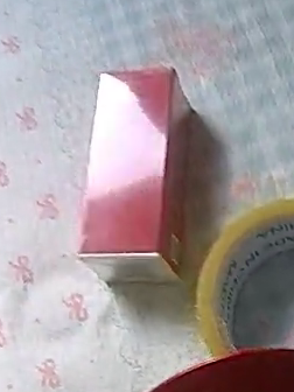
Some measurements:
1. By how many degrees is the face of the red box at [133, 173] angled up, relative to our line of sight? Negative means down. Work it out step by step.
Normal (right, down, forward): x=-0.25, y=-0.39, z=-0.89
Result: 26
